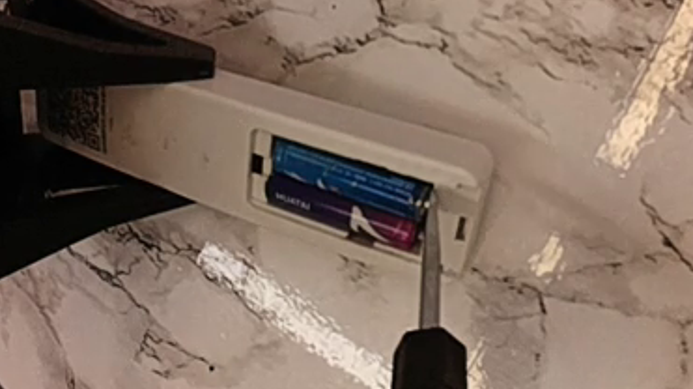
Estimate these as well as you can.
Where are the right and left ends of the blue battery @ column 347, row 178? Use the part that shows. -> column 426, row 203 and column 269, row 153
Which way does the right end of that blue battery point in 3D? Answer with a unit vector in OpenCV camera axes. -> [0.91, 0.29, -0.30]
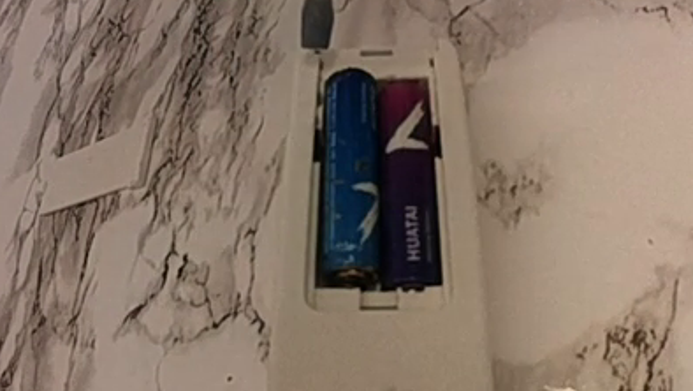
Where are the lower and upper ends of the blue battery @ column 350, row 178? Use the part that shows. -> column 350, row 287 and column 350, row 69
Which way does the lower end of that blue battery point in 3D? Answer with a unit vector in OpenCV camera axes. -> [0.00, 0.88, -0.48]
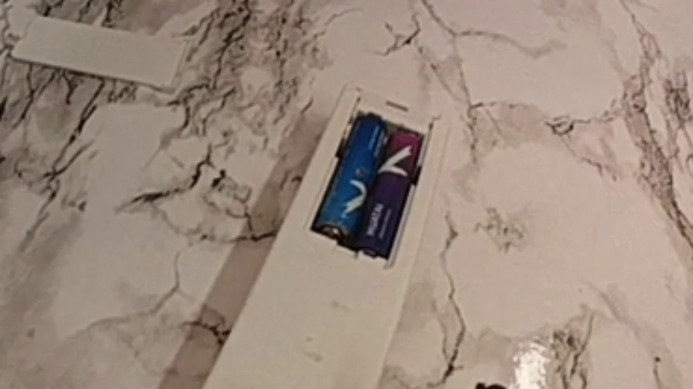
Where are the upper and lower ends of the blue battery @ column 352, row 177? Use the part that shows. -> column 374, row 115 and column 330, row 239
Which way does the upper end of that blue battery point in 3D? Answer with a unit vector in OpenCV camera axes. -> [0.27, -0.73, 0.63]
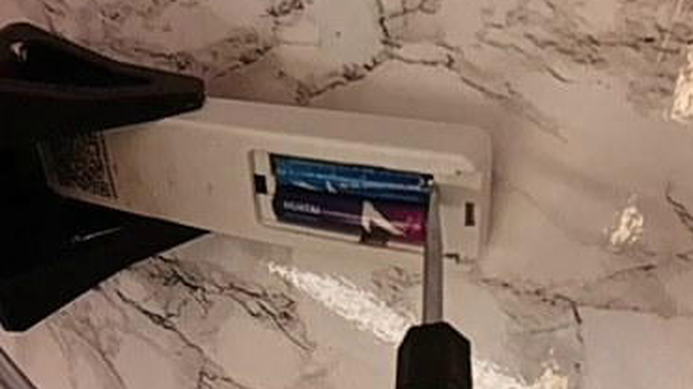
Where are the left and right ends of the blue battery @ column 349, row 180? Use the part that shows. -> column 270, row 169 and column 428, row 190
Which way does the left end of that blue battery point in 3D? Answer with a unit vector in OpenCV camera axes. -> [-0.94, -0.13, 0.32]
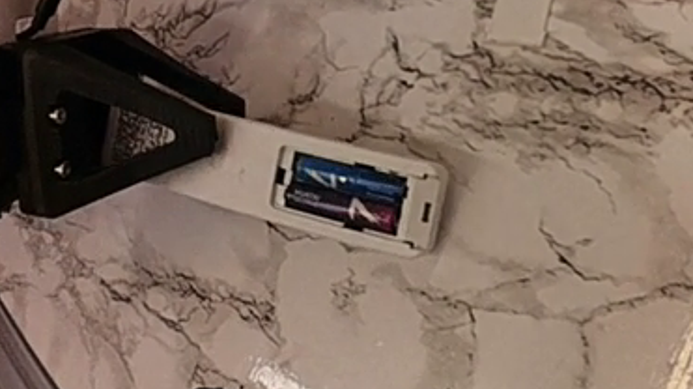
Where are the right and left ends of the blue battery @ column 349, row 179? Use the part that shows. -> column 406, row 192 and column 292, row 166
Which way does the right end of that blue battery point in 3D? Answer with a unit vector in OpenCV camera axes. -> [0.93, 0.21, -0.30]
